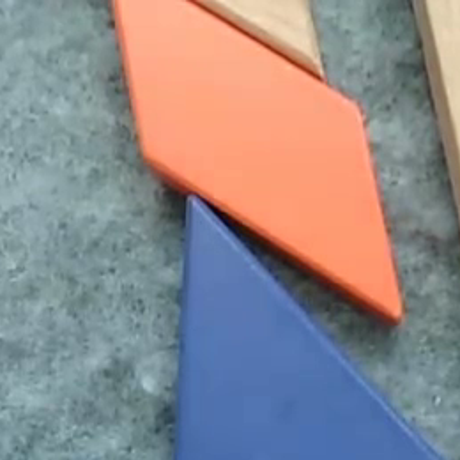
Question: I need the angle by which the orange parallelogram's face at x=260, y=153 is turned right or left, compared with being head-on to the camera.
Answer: Left by 4°

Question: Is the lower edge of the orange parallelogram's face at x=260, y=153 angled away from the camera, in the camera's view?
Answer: No

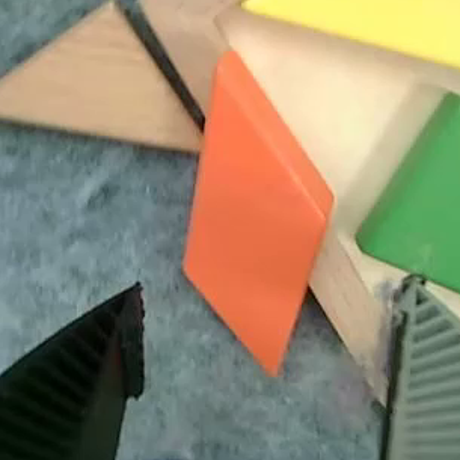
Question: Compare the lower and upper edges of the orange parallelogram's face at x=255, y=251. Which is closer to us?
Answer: Upper

